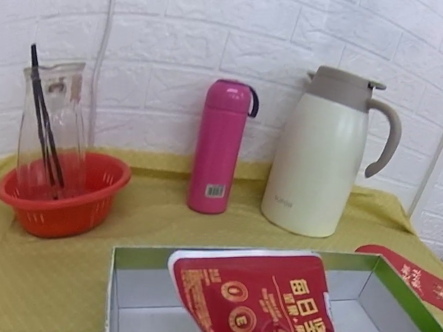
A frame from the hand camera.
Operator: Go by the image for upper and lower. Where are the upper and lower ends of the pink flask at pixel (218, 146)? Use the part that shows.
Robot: (235, 81) and (203, 212)
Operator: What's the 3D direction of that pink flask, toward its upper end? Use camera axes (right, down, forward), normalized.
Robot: x=0.22, y=-0.95, z=-0.22
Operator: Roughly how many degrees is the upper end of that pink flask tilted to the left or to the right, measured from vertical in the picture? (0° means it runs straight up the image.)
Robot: 14 degrees right
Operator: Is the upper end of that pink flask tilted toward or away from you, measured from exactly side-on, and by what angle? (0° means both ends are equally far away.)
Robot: 10 degrees toward
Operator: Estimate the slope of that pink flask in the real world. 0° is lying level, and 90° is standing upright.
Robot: 85 degrees
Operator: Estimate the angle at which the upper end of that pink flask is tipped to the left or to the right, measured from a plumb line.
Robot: 2 degrees right
